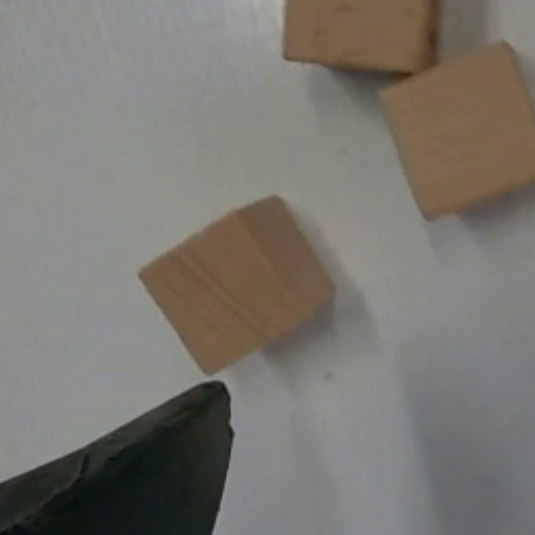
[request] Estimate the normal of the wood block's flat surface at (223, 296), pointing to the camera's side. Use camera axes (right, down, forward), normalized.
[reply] [-0.31, 0.23, -0.92]
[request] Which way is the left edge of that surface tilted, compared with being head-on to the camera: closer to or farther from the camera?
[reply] farther from the camera
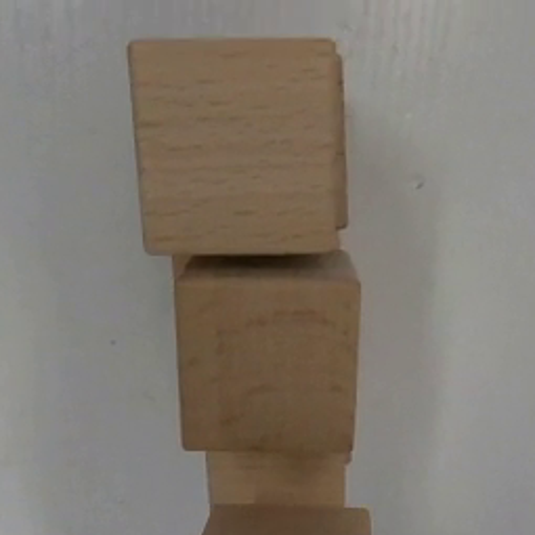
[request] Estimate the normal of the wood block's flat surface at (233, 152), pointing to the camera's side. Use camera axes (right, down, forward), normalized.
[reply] [-0.02, 0.15, -0.99]
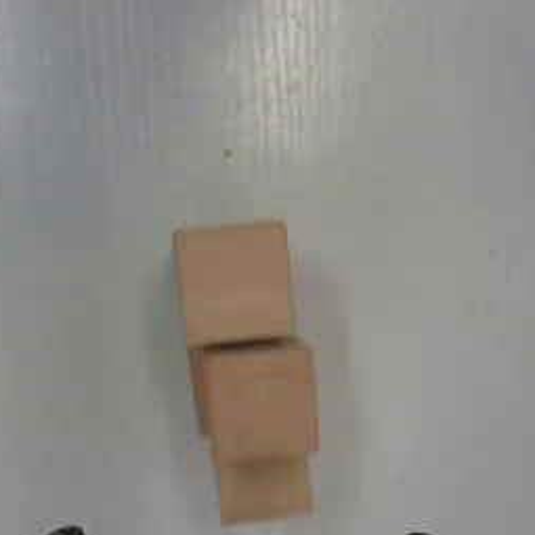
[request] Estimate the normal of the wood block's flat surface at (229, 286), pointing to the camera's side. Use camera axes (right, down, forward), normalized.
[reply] [0.11, 0.00, -0.99]
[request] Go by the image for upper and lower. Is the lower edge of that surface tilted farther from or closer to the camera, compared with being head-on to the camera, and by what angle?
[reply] 1 deg farther from the camera
